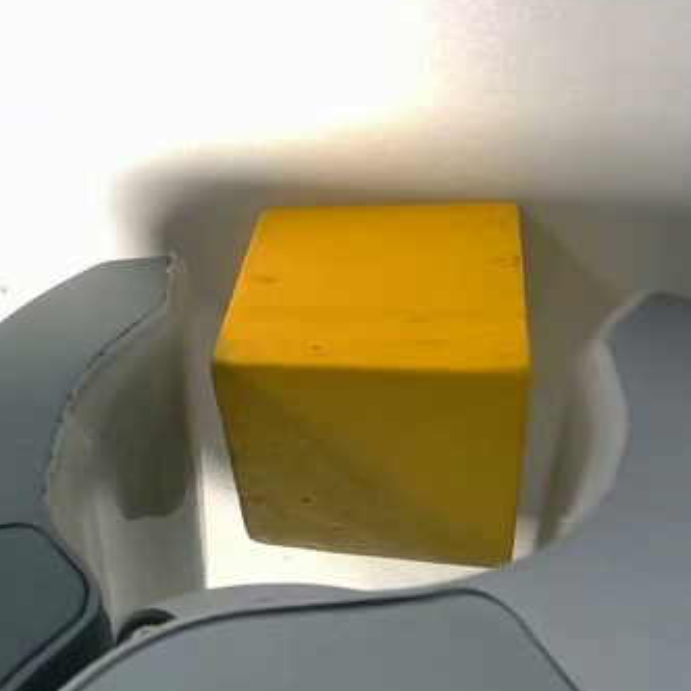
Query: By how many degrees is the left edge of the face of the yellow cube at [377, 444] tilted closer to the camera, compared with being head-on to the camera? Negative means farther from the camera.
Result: -7
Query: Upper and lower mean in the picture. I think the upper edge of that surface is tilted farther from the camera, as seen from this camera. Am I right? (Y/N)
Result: N
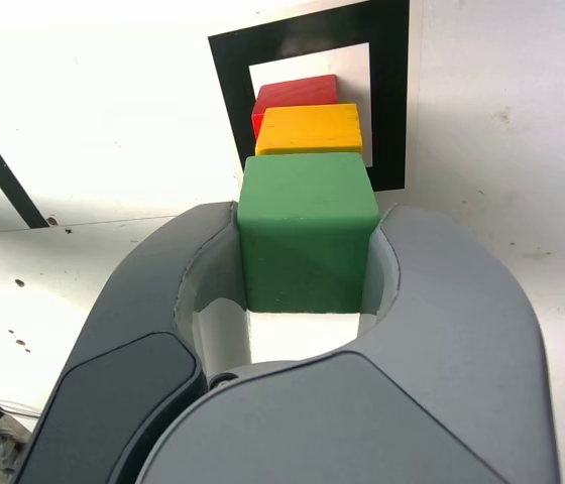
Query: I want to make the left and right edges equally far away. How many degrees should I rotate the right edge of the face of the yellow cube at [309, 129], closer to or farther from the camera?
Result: turn it 5 degrees farther from the camera
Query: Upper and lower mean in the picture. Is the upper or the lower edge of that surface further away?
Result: the upper edge
